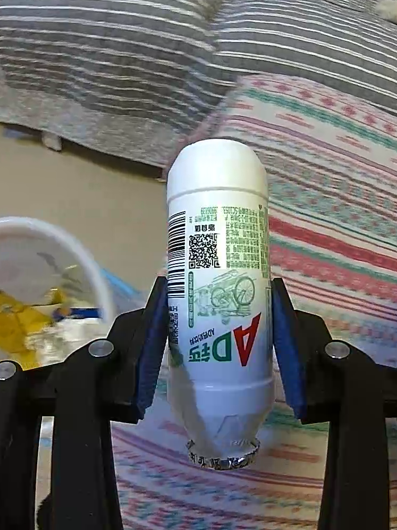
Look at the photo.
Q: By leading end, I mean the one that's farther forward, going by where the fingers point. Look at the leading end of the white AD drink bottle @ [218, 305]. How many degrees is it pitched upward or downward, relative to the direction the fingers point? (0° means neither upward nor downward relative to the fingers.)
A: 62° up
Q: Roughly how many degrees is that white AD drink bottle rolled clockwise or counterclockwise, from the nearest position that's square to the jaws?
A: 2° CCW
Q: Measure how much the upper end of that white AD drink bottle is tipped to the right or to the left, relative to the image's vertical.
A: 2° left
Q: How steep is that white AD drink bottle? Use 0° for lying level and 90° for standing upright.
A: 19°
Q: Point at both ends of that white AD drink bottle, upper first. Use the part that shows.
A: [214, 139] and [223, 469]
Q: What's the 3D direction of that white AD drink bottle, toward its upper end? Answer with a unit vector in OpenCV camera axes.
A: (-0.02, -1.00, 0.05)
